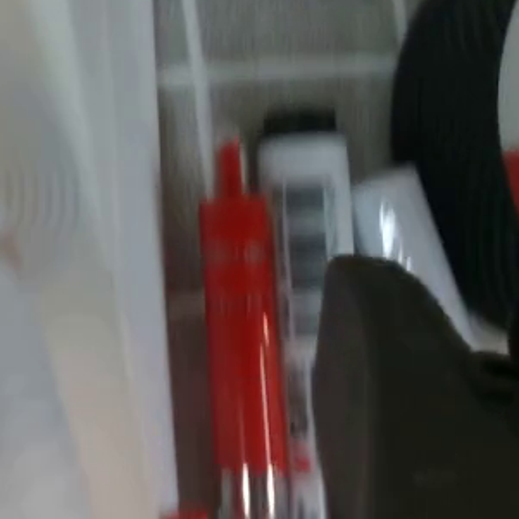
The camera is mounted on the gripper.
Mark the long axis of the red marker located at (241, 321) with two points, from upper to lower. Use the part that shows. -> (227, 140) and (256, 518)
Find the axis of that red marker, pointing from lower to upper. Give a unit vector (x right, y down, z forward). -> [-0.06, -1.00, 0.08]
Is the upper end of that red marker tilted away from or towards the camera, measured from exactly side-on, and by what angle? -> 1 degree away
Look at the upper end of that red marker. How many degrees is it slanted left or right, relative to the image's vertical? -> 4 degrees left
